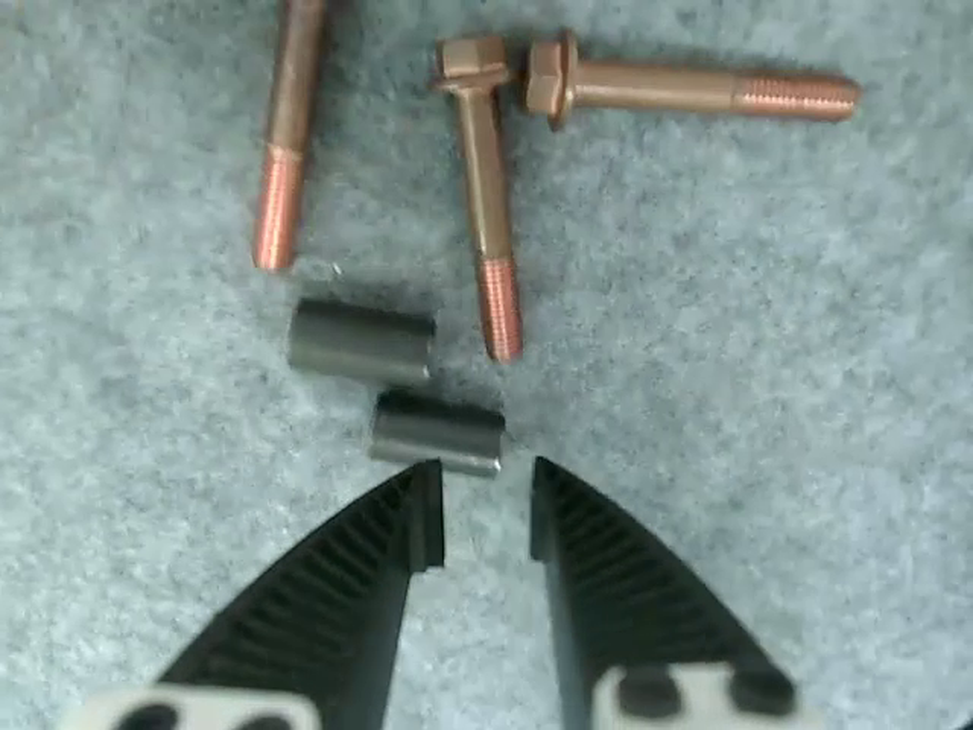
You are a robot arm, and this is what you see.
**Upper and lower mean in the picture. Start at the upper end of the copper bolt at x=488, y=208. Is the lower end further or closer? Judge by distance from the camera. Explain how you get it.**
Ends: lower x=505, y=361; upper x=469, y=37
Axis, upper to lower (right, down, forward): x=0.11, y=0.88, z=0.47
Result: Further

